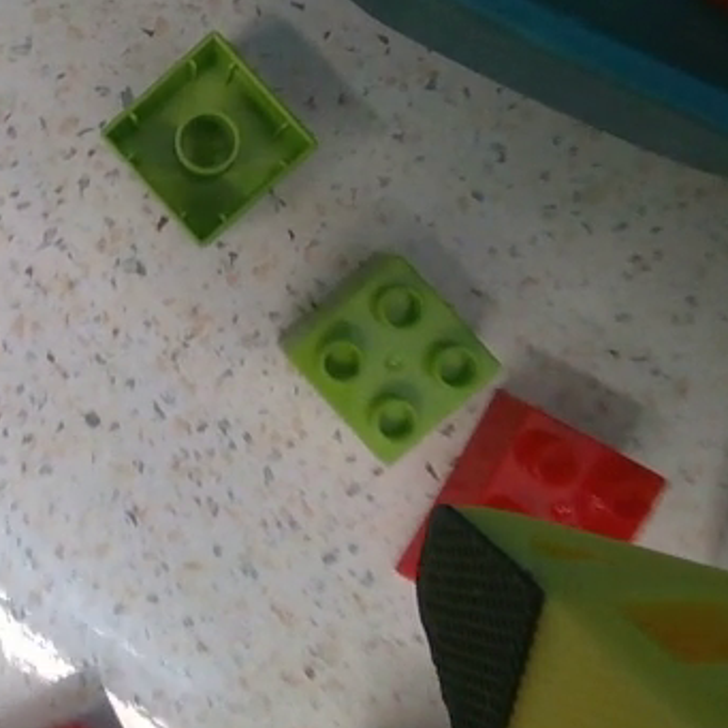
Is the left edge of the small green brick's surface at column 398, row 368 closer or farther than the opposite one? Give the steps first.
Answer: Normal (right, down, forward): (0.18, 0.12, -0.98)
Result: closer
